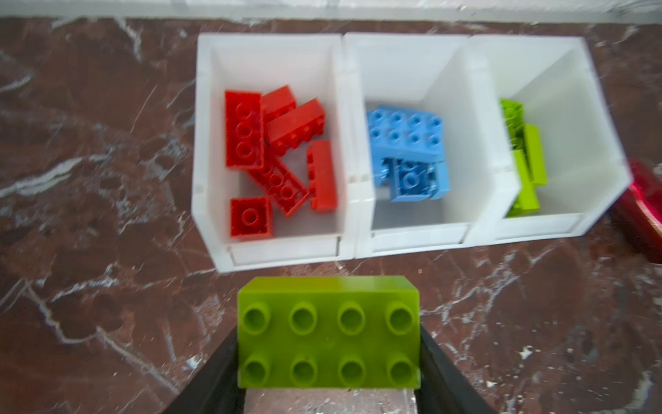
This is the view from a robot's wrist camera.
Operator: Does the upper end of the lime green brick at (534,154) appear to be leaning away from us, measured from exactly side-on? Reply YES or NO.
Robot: YES
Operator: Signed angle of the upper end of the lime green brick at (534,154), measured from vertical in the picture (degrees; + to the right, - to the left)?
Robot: -9
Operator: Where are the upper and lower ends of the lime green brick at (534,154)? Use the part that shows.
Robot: (530,123) and (539,186)
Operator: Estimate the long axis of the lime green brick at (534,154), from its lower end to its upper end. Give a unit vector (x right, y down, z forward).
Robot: [0.04, -0.98, 0.22]
